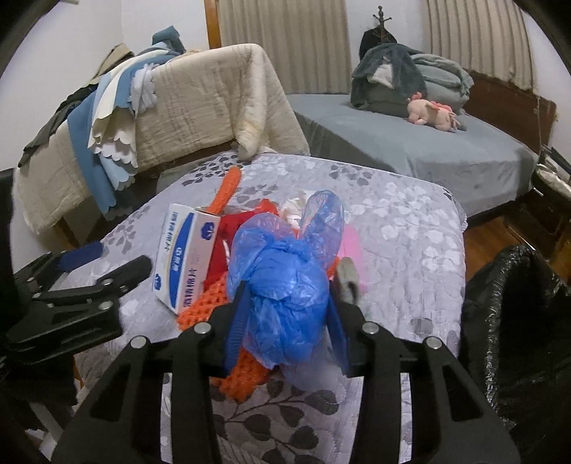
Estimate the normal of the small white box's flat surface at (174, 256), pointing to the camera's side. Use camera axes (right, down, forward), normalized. (-0.44, -0.15, -0.89)
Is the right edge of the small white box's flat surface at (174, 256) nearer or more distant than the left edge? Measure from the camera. nearer
